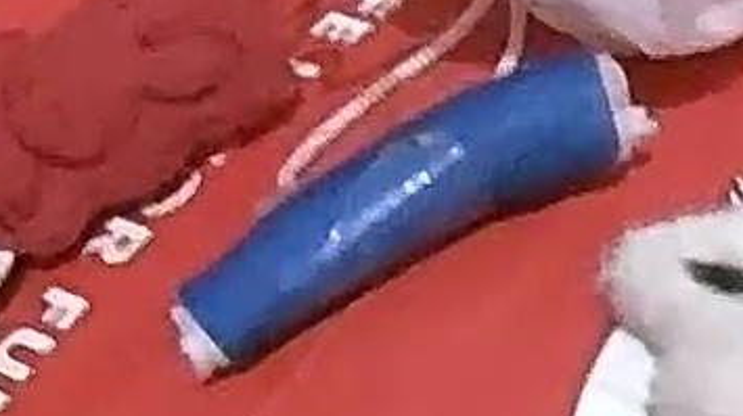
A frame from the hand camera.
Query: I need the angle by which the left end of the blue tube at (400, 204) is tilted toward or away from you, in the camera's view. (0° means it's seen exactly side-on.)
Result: toward by 1°
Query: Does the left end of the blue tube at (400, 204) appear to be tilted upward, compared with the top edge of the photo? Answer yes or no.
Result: no
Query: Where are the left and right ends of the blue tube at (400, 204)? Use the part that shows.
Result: (178, 342) and (632, 82)
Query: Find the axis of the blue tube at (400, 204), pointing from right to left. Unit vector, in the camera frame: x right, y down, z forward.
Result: (-0.88, 0.48, 0.00)
